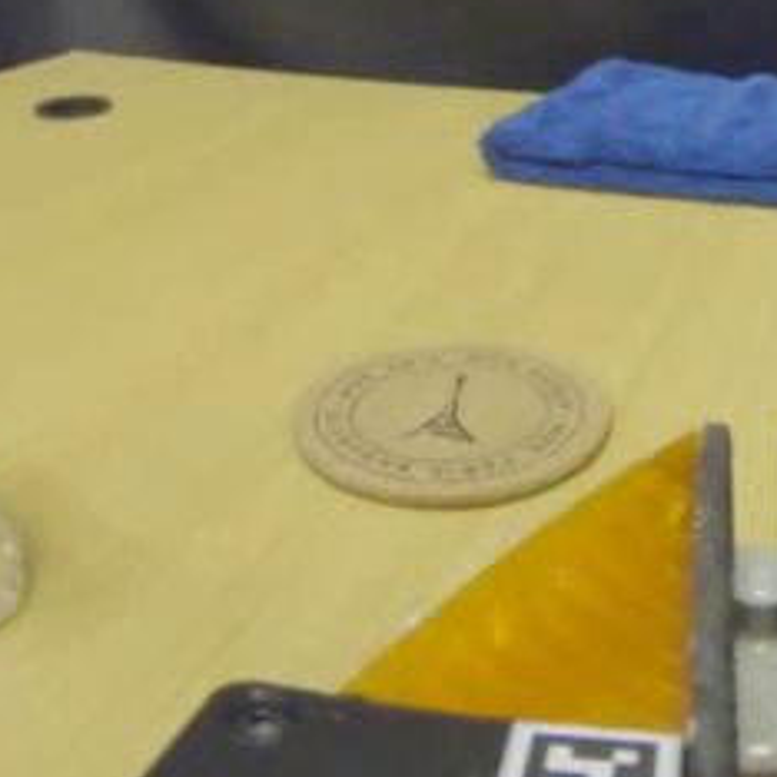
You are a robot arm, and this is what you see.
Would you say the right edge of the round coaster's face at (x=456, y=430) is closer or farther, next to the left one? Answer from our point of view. Closer.
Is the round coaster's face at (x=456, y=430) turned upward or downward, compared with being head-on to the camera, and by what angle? Upward by 56 degrees.
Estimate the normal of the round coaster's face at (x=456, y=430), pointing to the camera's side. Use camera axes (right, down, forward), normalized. [-0.11, -0.85, -0.52]
